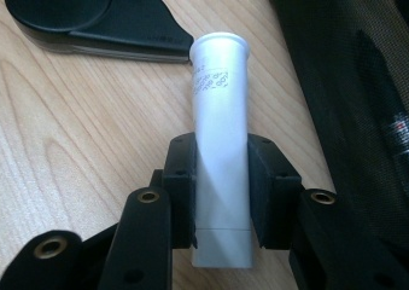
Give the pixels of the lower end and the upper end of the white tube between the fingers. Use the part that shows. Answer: (222, 267) and (222, 32)
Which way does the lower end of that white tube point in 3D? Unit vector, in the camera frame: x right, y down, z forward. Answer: (-0.01, 0.98, -0.19)
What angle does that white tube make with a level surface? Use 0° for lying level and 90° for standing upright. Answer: 11 degrees.
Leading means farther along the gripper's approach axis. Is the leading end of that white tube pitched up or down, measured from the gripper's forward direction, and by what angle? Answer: Up by 62 degrees.
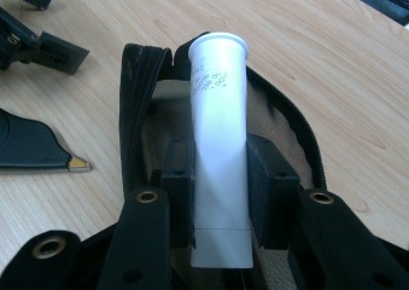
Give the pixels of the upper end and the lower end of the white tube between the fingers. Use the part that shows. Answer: (217, 32) and (223, 268)
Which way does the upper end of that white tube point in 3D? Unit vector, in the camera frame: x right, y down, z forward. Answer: (-0.01, -0.96, 0.29)
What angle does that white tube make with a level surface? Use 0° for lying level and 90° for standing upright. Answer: 13 degrees.
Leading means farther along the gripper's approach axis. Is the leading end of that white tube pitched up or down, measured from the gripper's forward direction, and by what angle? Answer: Up by 56 degrees.
